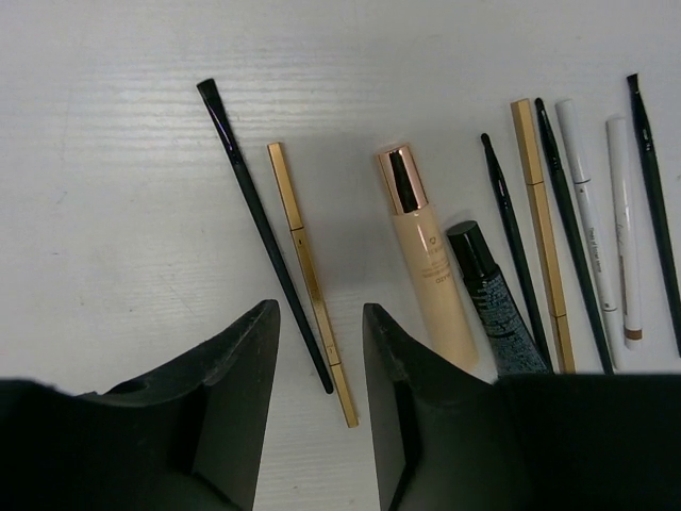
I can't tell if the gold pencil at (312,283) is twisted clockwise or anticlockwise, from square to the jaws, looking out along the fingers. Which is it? Anticlockwise
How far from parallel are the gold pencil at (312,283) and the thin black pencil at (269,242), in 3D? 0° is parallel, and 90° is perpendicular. 5°
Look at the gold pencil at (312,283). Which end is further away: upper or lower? The lower end
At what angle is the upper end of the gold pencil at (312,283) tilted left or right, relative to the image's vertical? Left by 16°
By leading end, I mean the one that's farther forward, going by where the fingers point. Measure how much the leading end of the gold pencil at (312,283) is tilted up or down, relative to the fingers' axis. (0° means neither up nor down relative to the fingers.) Up by 56°
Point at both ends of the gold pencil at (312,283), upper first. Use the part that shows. (273,143) and (352,427)
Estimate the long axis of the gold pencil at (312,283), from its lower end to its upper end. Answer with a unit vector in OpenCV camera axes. x=-0.24, y=-0.94, z=-0.26
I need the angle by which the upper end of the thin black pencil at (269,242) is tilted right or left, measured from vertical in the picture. Left by 22°
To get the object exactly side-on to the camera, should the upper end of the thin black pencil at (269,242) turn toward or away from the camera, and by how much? Turn it away from the camera by 12°
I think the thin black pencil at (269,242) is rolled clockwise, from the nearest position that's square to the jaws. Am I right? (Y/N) N
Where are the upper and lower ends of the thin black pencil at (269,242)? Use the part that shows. (204,80) and (331,392)
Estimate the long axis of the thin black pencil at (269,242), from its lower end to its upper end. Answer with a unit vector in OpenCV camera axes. x=-0.33, y=-0.91, z=-0.27
